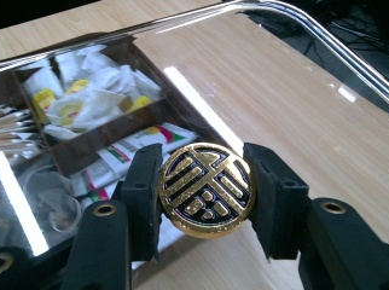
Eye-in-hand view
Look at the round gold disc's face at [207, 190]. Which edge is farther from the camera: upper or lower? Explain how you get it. Normal (right, down, forward): (0.03, -0.48, -0.88)
Result: Upper.
